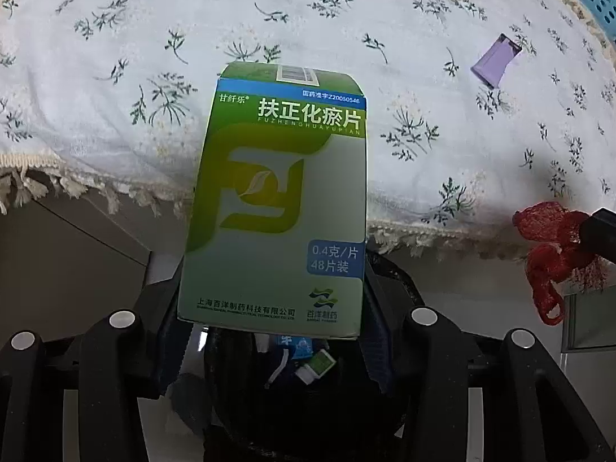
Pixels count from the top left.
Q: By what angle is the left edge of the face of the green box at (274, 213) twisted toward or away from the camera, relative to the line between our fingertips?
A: toward by 2°
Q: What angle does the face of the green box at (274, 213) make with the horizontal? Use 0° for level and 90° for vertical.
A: 5°
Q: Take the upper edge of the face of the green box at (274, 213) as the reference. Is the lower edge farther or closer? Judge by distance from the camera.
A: closer
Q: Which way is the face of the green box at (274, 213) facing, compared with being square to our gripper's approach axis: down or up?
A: up
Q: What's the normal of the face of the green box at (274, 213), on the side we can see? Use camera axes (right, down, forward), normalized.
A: x=0.15, y=-0.18, z=-0.97
